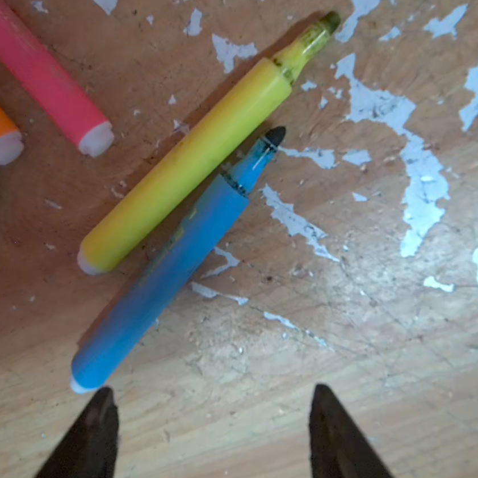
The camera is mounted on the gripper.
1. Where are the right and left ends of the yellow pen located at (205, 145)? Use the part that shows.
(338, 14) and (81, 268)
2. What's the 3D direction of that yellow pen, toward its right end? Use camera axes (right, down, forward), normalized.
(0.75, -0.63, -0.20)
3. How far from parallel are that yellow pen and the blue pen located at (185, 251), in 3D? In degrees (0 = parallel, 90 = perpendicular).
9°
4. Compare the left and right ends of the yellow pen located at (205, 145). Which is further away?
Left
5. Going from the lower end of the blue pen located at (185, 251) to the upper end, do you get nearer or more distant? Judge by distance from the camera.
Nearer
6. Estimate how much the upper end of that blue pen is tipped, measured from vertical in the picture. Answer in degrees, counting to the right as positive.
38
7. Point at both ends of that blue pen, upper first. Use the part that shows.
(282, 126) and (75, 391)
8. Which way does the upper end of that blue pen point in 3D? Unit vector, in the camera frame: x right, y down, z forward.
(0.64, -0.74, -0.21)
